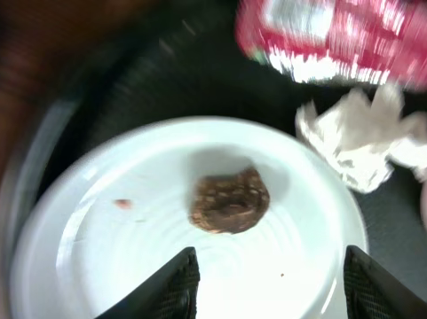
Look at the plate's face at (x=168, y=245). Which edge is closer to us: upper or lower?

upper

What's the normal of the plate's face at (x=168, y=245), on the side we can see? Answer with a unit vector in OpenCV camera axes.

(0.01, 0.22, -0.98)

